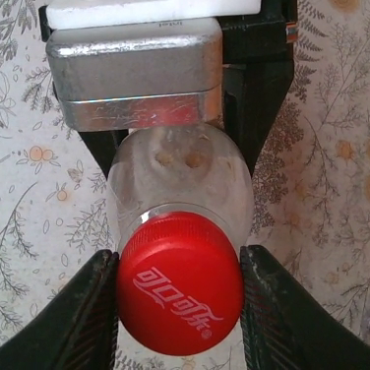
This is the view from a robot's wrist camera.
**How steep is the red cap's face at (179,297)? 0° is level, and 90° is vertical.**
28 degrees.

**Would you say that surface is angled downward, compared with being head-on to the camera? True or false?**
True.

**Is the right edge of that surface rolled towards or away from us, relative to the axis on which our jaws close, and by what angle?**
0 degrees.

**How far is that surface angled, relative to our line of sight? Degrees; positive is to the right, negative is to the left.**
1

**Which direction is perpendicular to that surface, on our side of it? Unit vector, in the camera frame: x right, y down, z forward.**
(0.02, 0.39, -0.92)

